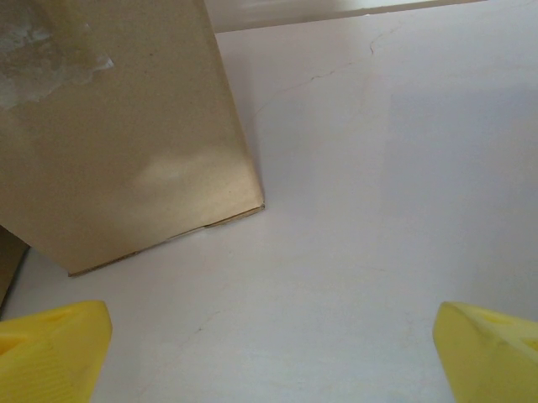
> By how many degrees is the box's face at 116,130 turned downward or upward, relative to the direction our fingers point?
Downward by 21 deg
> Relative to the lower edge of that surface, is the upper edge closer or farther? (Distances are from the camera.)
Closer
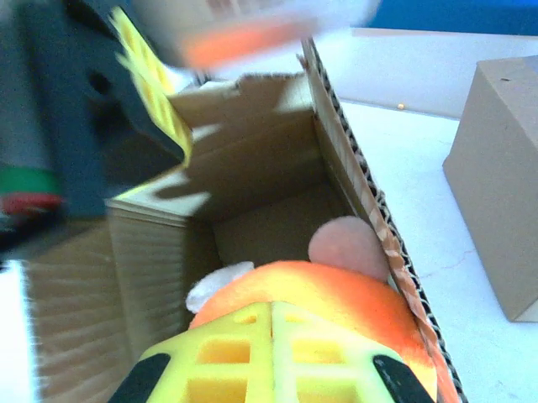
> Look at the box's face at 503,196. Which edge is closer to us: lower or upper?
The upper edge
